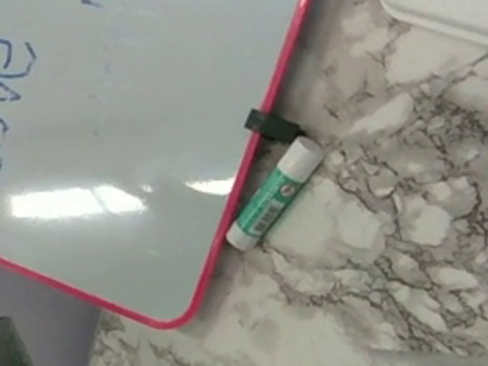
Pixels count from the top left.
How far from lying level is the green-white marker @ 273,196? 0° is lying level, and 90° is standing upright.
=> 0 degrees
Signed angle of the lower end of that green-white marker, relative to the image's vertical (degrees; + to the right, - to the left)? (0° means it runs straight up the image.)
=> -37
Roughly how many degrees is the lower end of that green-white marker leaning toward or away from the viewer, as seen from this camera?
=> away by 21 degrees
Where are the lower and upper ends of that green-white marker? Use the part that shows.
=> 234,248 and 313,141
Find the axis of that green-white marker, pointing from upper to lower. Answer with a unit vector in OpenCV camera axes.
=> x=-0.52, y=0.77, z=0.37
